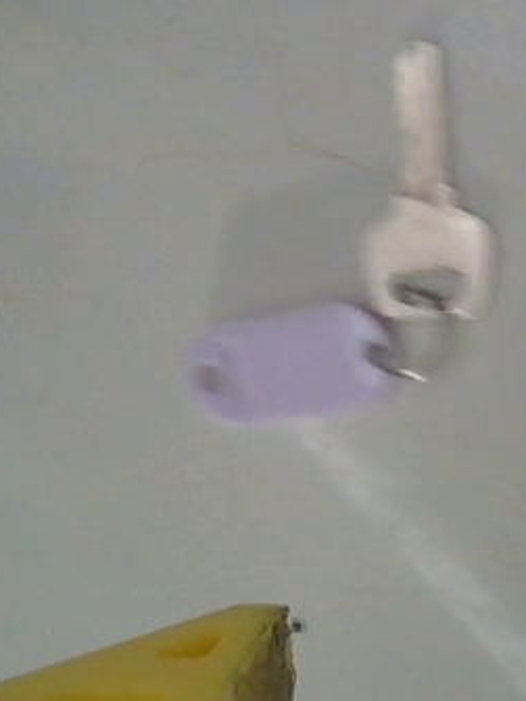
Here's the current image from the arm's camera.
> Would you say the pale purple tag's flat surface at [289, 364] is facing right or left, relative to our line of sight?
left
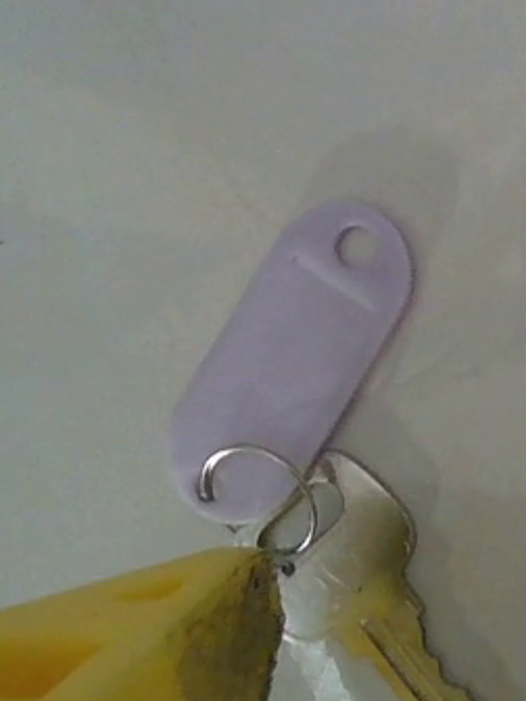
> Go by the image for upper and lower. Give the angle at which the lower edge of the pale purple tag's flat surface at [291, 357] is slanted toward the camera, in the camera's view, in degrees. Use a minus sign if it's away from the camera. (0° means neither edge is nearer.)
1
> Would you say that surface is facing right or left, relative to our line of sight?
left
